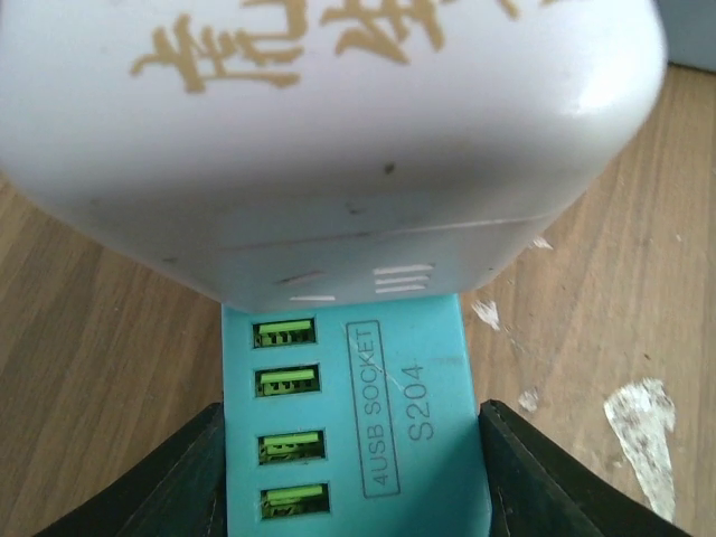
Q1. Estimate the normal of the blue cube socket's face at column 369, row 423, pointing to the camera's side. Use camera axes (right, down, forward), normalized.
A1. (0.04, -0.23, -0.97)

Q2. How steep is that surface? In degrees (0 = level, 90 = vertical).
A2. 3°

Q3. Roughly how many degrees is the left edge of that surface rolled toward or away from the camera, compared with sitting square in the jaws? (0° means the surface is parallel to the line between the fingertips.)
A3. Toward by 3°

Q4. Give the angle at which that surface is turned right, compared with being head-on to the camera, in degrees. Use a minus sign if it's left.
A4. 4

